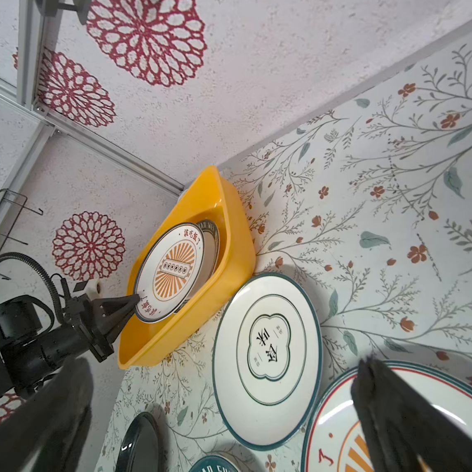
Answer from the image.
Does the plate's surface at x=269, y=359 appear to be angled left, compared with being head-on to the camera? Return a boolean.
true
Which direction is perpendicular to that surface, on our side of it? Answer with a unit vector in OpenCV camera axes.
(-0.76, -0.34, -0.56)
